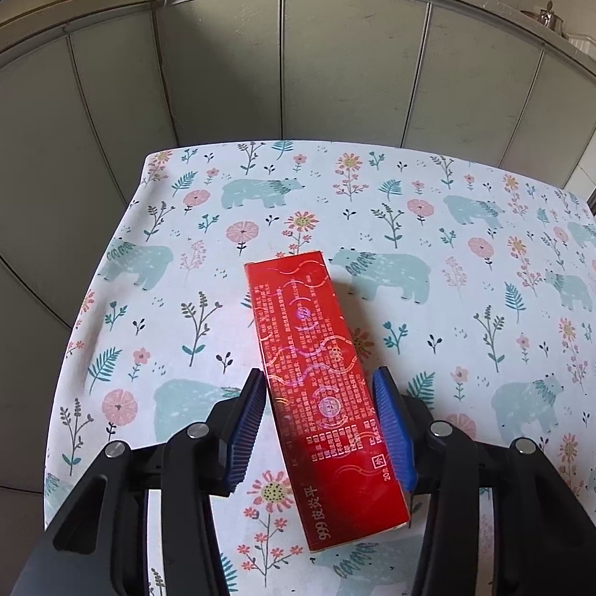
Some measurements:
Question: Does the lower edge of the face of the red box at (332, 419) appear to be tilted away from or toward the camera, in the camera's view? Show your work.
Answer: Normal (right, down, forward): x=-0.05, y=-0.58, z=-0.81
Result: Toward the camera

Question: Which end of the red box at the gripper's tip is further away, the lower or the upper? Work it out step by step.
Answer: Ends: upper (284, 254); lower (360, 540)
Axis, lower to upper (right, down, forward): x=-0.20, y=-0.80, z=0.57
Result: The upper end

